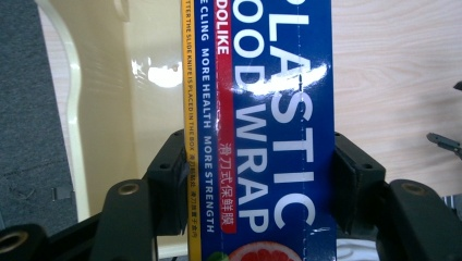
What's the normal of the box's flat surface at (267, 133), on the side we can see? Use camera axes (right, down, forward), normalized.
(0.06, -0.01, -1.00)
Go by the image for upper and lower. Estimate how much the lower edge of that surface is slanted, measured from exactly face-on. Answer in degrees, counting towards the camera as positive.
0
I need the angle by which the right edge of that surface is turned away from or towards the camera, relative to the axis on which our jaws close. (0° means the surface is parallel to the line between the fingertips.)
4° away from the camera
